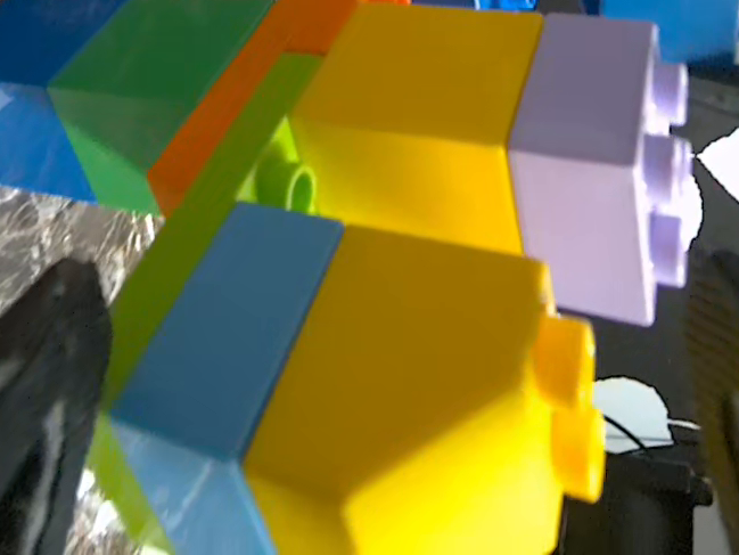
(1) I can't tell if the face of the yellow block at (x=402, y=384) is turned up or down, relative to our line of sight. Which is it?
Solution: Up.
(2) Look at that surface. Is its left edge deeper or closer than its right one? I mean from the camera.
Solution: Deeper.
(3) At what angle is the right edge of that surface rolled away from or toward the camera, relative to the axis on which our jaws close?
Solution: Toward by 9°.
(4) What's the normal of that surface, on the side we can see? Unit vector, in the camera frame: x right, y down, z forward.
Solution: [-0.16, -0.56, -0.81]
